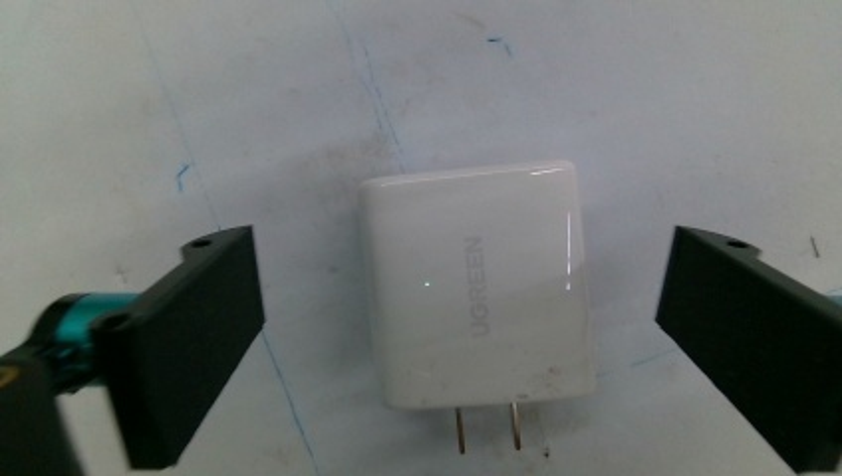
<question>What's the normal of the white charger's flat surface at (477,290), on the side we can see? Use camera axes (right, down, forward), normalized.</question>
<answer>(-0.04, 0.06, -1.00)</answer>
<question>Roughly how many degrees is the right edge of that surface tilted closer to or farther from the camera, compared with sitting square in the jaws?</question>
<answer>Closer by 2°.</answer>
